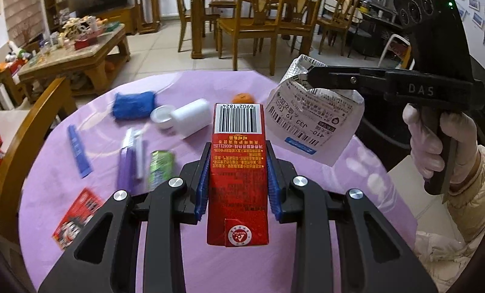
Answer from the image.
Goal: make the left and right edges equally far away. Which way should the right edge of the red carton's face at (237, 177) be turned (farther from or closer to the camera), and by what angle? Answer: 0 degrees.
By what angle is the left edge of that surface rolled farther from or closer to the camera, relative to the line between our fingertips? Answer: 0 degrees.
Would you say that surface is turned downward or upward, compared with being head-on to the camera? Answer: Up.
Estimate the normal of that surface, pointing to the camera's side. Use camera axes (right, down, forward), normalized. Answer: x=0.03, y=-0.32, z=-0.95
